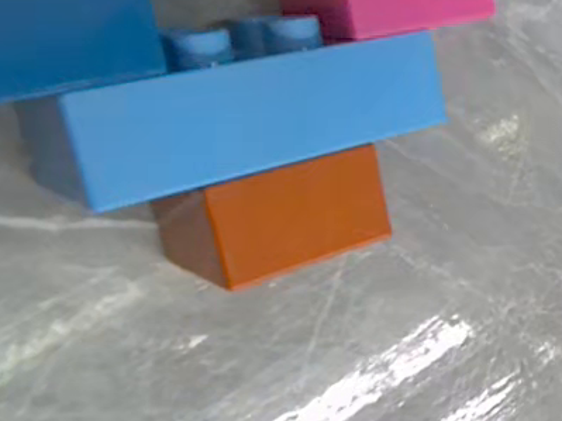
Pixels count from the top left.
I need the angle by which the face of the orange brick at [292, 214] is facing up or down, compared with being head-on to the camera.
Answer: down by 9 degrees
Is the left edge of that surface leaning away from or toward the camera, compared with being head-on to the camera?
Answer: toward
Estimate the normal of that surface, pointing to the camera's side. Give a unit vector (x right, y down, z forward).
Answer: x=0.37, y=0.14, z=-0.92
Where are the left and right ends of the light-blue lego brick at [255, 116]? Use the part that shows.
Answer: [32, 171] and [440, 71]
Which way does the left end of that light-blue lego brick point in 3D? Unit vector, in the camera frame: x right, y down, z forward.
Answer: x=-0.90, y=0.31, z=-0.32
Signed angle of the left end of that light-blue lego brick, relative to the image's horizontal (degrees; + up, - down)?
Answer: -14
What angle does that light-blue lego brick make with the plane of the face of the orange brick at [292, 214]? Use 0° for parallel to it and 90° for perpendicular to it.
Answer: 0 degrees
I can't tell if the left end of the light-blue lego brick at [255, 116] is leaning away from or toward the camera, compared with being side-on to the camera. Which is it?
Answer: toward
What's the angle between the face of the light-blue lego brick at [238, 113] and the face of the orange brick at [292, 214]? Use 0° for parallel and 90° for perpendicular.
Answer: 0 degrees
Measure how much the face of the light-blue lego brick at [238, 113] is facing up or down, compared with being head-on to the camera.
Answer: down by 4 degrees
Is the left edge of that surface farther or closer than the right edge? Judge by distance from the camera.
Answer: closer
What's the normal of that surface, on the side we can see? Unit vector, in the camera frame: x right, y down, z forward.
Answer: x=0.37, y=0.14, z=-0.92
